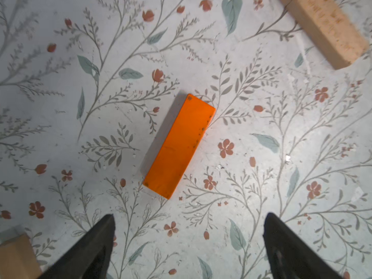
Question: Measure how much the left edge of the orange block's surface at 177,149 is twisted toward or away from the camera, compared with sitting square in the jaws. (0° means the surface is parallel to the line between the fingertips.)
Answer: Toward by 1°.

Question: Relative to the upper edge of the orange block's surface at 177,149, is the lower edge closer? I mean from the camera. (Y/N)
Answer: N

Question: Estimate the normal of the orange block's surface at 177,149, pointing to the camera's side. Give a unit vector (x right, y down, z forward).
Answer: x=0.00, y=0.14, z=-0.99

